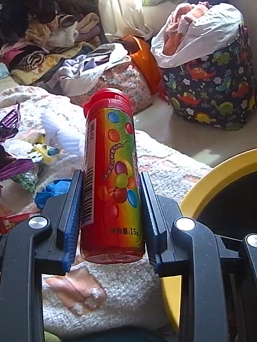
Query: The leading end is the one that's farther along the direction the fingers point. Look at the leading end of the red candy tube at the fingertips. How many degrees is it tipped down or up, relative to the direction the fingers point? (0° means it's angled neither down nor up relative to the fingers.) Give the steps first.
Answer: Ends: upper <109, 88>; lower <111, 264>
Axis, lower to upper (right, down, forward): [-0.05, -0.88, 0.47]
Fingers: [-0.07, -0.46, 0.89]
Result: 35° up.
